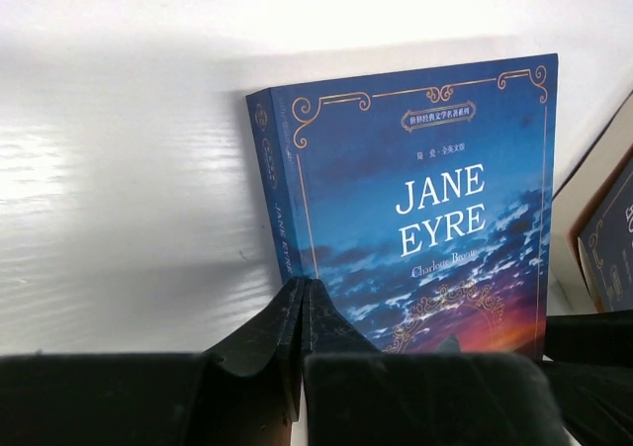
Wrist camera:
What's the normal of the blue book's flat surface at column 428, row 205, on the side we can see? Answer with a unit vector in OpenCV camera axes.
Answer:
x=0.43, y=0.21, z=-0.88
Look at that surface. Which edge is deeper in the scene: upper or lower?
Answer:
The lower edge
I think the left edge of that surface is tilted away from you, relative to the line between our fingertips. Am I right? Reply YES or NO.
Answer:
NO
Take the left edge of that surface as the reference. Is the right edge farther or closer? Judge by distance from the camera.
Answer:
Farther
